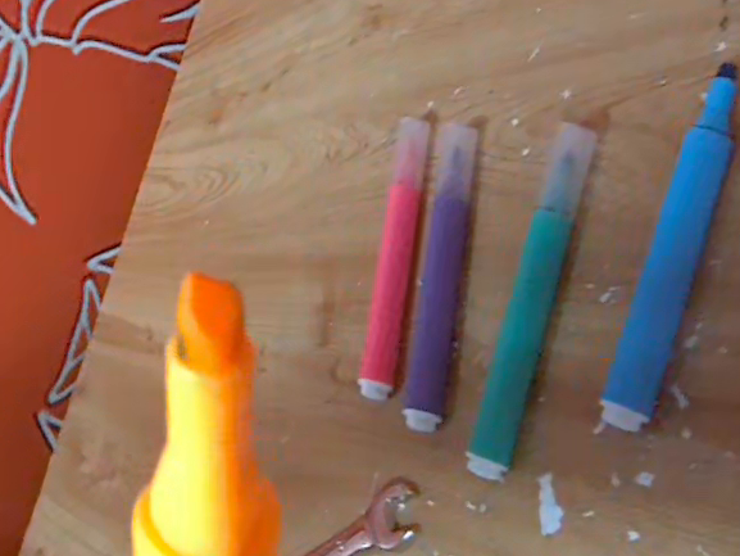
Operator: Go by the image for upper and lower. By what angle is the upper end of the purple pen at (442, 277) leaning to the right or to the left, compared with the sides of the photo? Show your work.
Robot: Ends: upper (461, 124); lower (422, 432)
Result: right by 7°
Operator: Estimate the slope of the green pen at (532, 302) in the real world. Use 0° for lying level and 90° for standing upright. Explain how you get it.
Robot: Ends: upper (578, 125); lower (485, 479)
Axis, lower to upper (right, down, forward): x=0.31, y=-0.94, z=0.16
Up: x=-0.73, y=-0.33, z=-0.59
Result: 0°
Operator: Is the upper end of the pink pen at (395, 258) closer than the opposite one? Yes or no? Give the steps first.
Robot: Ends: upper (416, 118); lower (375, 400)
Axis, lower to upper (right, down, forward): x=0.16, y=-0.93, z=0.34
Result: no
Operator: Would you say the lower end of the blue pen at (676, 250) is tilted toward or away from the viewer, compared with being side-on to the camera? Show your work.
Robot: Ends: lower (620, 429); upper (734, 63)
Axis, upper to lower (right, down, forward): x=-0.35, y=0.93, z=-0.10
Result: toward
